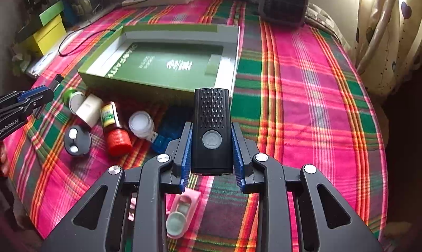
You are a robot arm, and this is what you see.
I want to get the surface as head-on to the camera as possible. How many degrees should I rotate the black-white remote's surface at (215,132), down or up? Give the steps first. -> Normal (right, down, forward): x=-0.03, y=-0.36, z=-0.93
Result: turn it 19 degrees down
